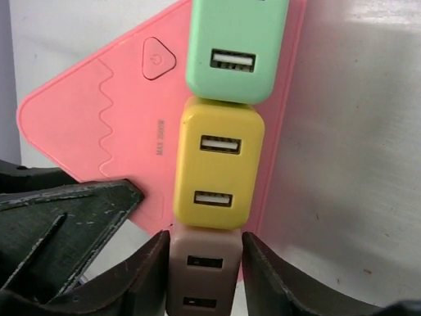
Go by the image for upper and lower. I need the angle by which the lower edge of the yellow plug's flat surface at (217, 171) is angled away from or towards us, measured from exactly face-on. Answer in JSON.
{"direction": "away", "degrees": 15}

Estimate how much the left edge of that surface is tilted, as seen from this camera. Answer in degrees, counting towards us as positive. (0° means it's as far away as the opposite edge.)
1

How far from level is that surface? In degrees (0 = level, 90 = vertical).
45 degrees

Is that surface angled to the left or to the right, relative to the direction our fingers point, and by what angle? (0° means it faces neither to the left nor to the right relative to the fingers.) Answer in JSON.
{"direction": "none", "degrees": 0}

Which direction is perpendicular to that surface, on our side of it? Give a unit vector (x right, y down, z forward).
x=0.00, y=0.22, z=-0.98

